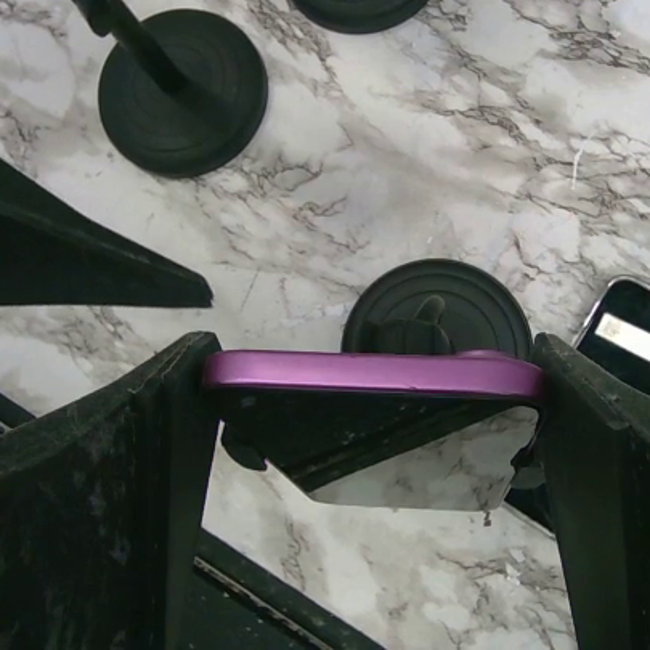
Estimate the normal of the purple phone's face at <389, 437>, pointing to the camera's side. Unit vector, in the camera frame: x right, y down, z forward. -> (-0.09, 0.89, -0.44)
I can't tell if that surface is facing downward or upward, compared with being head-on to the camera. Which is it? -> down
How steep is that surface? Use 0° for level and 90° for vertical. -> 66°
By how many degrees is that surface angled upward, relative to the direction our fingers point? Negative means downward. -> -9
